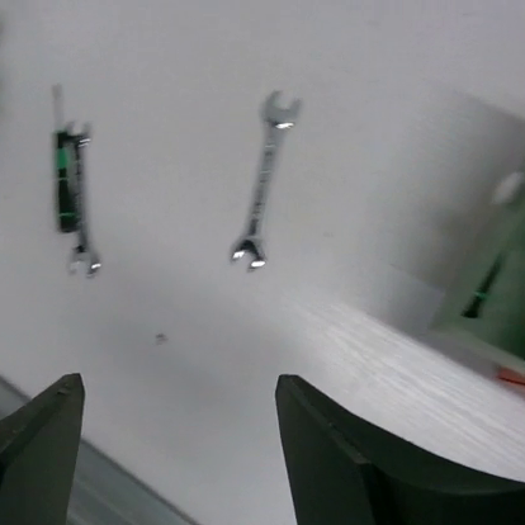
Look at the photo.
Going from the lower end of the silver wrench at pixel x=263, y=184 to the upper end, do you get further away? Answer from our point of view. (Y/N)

Y

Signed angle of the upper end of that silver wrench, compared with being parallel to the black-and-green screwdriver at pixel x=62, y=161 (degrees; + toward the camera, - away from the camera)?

4

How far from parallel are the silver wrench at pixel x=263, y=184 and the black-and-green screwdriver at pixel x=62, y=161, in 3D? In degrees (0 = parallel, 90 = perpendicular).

19 deg.

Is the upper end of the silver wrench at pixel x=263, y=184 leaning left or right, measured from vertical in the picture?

Right.

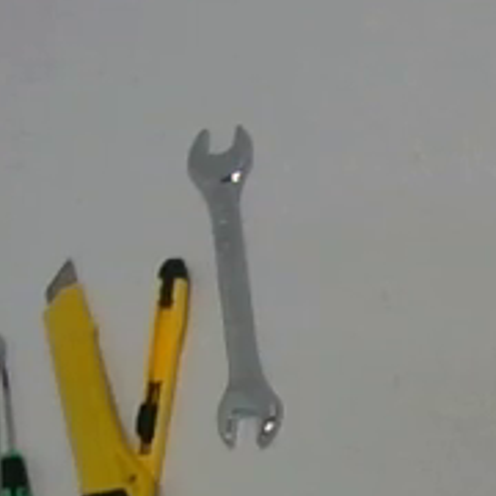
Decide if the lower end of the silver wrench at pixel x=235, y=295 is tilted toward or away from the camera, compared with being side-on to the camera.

Toward.

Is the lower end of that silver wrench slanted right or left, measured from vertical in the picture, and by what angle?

Right by 7 deg.

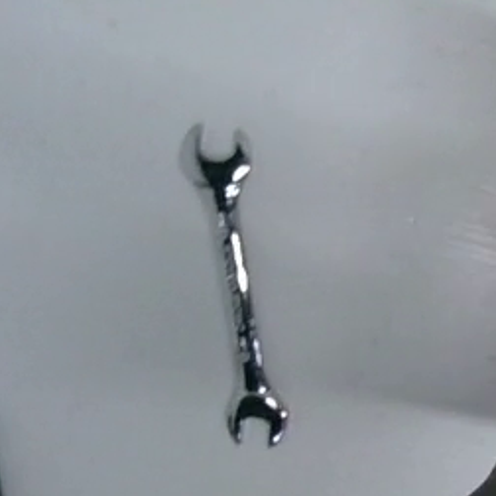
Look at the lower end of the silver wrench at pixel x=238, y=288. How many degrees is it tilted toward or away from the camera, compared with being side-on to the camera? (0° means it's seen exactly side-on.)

Away by 2 deg.

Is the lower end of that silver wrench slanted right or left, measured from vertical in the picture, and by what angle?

Right by 8 deg.

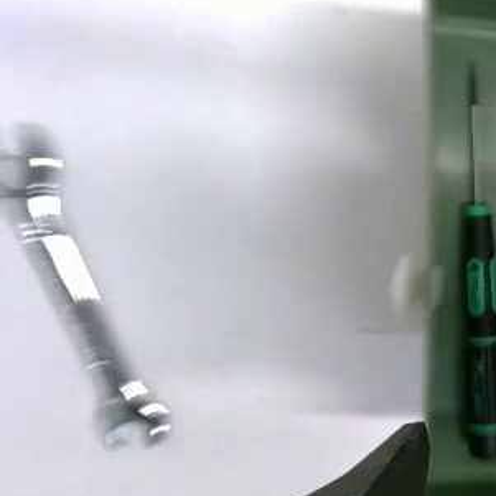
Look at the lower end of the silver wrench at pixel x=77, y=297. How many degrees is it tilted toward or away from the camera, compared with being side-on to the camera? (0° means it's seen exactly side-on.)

Away by 5 deg.

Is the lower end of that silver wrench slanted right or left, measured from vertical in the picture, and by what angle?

Right by 24 deg.

